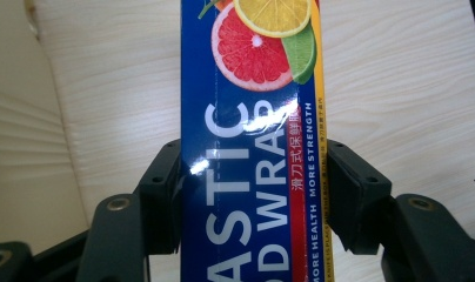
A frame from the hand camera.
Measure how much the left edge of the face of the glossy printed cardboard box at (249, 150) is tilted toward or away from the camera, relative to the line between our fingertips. Toward the camera by 2°.
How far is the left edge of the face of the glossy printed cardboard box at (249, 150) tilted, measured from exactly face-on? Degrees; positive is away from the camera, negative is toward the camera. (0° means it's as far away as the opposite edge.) -7
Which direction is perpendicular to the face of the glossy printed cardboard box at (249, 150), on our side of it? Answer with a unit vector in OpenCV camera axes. [0.08, -0.13, -0.99]
